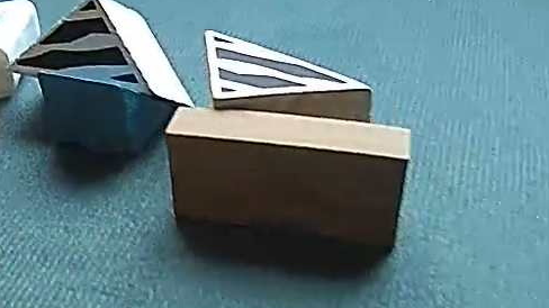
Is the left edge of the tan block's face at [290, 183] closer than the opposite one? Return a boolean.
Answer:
false
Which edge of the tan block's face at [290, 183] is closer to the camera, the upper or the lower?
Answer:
upper
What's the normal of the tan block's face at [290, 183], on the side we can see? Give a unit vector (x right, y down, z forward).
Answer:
(-0.22, 0.51, -0.83)
